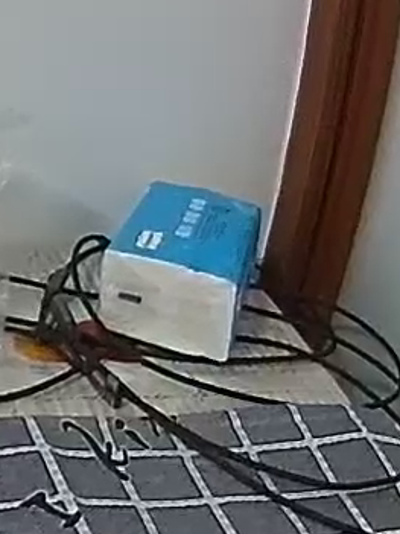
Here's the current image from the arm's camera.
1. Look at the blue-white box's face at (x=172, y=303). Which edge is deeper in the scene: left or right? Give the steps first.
Normal (right, down, forward): x=-0.14, y=0.31, z=-0.94
Result: Left
